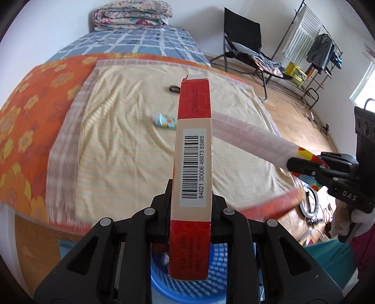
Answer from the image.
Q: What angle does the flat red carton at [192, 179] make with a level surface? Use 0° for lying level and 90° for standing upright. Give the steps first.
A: Ends: lower [185, 280]; upper [197, 75]
Axis, upper to lower (right, down, forward): (-0.06, 0.94, -0.34)
Up: (0.30, -0.50, -0.81)
Result: 12 deg.
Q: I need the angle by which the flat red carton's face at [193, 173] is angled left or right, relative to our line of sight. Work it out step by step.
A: Normal (right, down, forward): (-0.08, -0.35, -0.93)
Result: Left by 2 deg.
